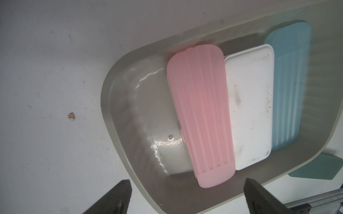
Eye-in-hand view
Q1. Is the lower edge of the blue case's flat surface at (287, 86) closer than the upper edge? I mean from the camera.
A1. no

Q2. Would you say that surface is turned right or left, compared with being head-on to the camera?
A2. right

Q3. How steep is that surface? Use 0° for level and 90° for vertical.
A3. 1 deg

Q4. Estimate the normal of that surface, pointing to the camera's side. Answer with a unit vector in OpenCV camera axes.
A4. [0.17, 0.30, -0.94]

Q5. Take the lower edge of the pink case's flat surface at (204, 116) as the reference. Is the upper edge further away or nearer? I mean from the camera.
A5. nearer

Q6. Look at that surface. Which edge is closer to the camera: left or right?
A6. the left edge

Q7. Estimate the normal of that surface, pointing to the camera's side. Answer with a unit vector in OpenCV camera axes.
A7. [0.18, 0.29, -0.94]

